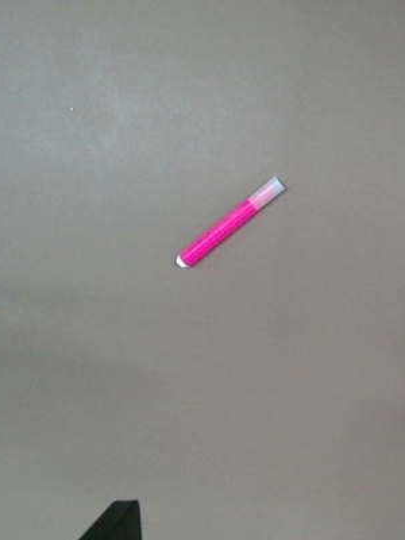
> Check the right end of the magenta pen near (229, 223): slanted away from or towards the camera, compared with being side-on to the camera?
Towards.
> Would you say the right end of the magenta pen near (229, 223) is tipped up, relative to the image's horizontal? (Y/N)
Y
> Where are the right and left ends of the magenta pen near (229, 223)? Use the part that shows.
(280, 181) and (178, 265)
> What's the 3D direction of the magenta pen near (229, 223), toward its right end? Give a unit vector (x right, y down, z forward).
[0.74, -0.63, -0.25]
